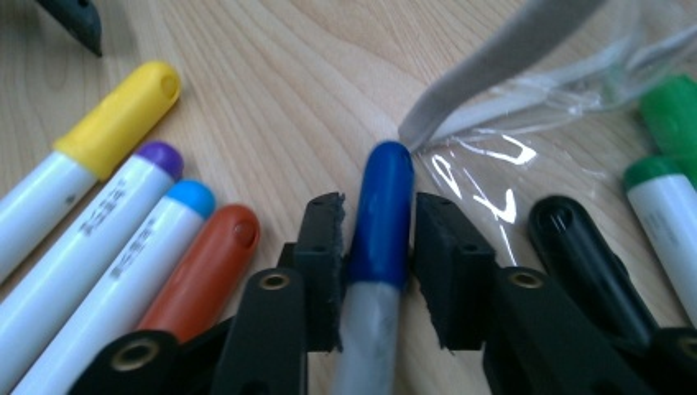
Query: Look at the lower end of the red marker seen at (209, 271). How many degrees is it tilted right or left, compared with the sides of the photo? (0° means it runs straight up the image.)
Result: left by 33 degrees
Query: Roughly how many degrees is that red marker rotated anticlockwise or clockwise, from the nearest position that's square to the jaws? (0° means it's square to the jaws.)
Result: clockwise by 33 degrees
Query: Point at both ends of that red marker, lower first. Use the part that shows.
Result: (163, 341) and (250, 209)
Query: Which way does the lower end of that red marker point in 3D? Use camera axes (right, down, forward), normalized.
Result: [-0.42, 0.80, -0.43]
